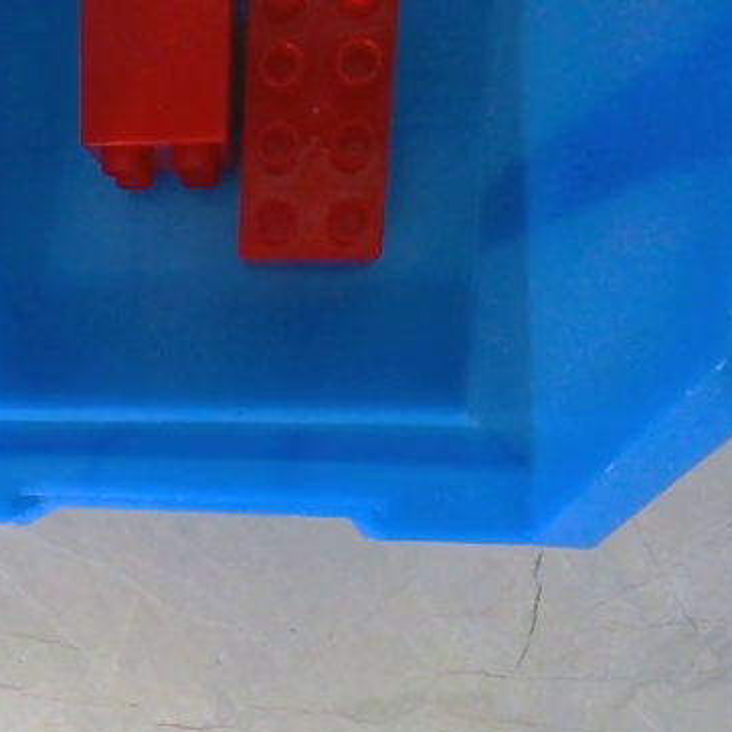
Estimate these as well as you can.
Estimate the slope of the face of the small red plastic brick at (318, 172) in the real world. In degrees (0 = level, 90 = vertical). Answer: 4°
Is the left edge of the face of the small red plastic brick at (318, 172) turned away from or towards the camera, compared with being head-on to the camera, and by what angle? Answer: 5° towards the camera
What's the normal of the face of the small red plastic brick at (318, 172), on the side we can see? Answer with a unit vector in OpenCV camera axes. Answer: x=0.14, y=0.09, z=-0.99
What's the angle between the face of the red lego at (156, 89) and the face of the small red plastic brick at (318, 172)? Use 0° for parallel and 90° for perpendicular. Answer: 2°
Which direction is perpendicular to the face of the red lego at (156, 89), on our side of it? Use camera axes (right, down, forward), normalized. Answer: x=0.12, y=0.08, z=-0.99
